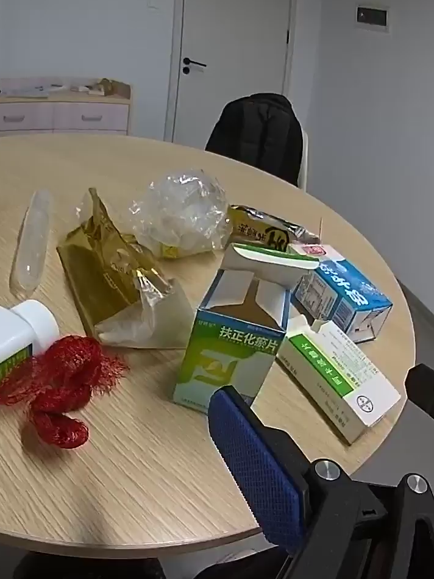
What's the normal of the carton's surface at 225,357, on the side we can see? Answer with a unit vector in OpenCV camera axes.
(-0.12, 0.50, -0.86)
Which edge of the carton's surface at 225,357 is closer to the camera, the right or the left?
Right.
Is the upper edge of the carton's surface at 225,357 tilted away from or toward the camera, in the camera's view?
Toward.
